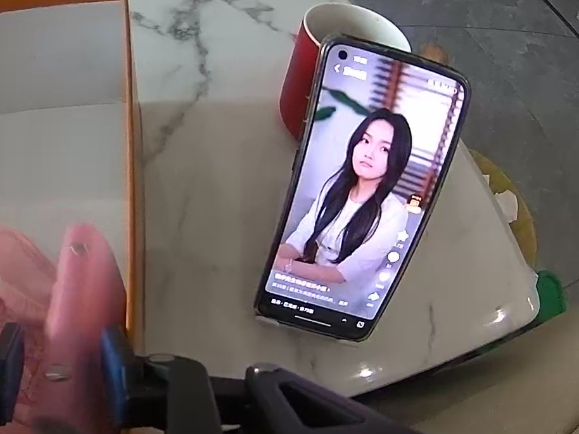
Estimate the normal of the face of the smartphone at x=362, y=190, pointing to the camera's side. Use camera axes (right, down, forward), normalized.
x=-0.04, y=0.48, z=-0.88
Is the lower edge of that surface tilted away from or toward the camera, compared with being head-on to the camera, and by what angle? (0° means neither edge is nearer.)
25° away from the camera
